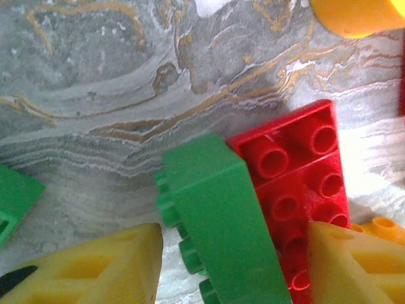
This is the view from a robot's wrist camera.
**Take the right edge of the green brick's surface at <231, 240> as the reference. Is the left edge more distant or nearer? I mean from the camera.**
nearer

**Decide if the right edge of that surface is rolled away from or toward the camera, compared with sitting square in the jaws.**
away

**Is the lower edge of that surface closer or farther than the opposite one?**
farther

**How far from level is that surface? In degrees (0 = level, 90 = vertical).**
2 degrees

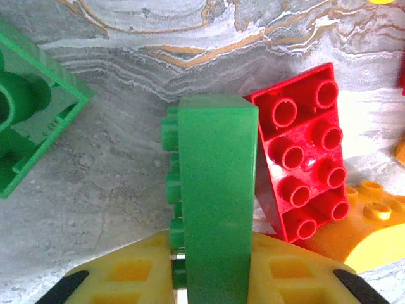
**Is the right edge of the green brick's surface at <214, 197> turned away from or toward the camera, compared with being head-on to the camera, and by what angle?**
6 degrees away

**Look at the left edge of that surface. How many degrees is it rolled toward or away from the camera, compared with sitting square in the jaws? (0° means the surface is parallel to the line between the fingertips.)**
4 degrees toward

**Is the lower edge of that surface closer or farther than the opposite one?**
farther

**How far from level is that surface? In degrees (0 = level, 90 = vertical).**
15 degrees

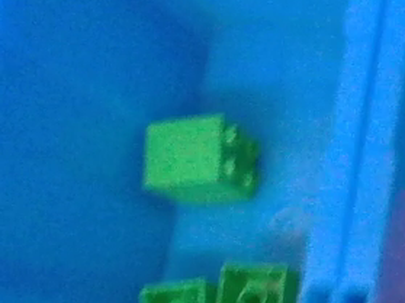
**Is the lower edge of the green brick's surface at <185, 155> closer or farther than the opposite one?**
closer

